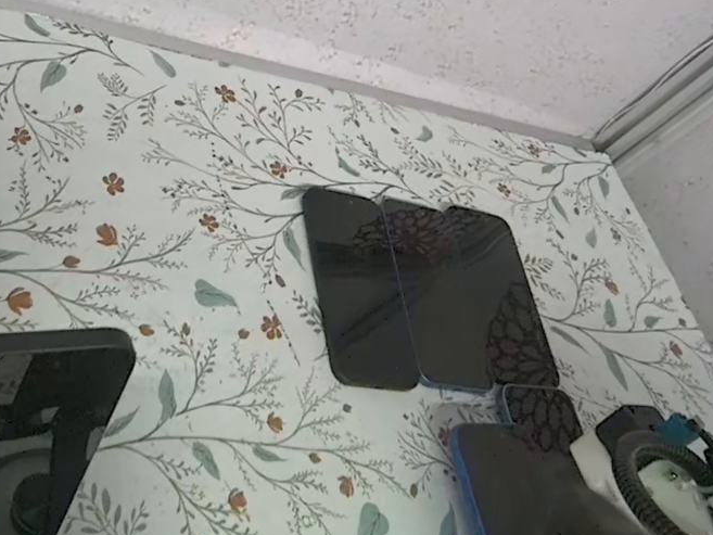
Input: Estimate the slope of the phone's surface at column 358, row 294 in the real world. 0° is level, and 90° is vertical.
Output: 1°
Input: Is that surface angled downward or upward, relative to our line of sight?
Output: Upward
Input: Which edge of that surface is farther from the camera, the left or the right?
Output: The right edge
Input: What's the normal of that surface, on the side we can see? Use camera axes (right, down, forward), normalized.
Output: (0.52, -0.47, -0.71)
